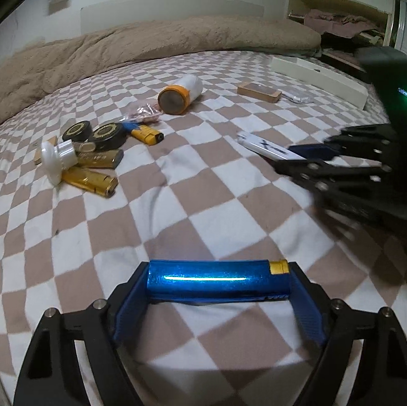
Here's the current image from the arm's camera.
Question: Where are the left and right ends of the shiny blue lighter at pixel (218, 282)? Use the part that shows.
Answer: (146, 281) and (289, 277)

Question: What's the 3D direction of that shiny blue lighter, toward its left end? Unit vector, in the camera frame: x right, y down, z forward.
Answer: x=-1.00, y=0.02, z=0.04

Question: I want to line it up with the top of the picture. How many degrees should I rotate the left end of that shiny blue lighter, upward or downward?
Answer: turn it 1° up

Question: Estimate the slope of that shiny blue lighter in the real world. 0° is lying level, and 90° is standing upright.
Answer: 1°

